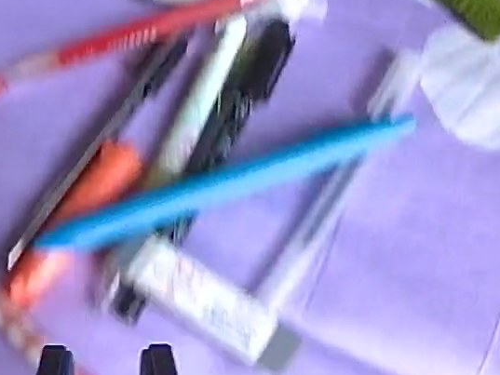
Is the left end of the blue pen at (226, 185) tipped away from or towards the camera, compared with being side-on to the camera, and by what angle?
18° towards
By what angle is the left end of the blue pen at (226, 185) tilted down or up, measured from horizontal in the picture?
19° down
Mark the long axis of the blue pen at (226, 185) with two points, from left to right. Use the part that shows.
(36, 248) and (414, 121)
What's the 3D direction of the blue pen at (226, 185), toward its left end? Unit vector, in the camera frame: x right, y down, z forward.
[-0.90, 0.31, -0.31]
